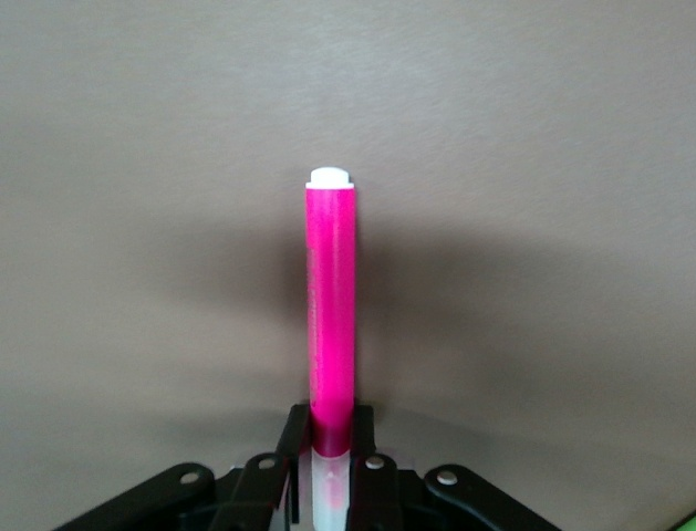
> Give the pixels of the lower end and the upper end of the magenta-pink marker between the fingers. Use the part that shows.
x=335, y=456 and x=328, y=167
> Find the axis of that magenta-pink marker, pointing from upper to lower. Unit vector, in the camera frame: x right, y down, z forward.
x=0.01, y=0.97, z=0.23
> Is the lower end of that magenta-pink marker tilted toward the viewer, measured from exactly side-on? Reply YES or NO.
NO
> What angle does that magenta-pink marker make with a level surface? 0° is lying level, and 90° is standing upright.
0°
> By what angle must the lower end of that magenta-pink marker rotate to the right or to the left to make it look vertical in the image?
turn it left by 1°
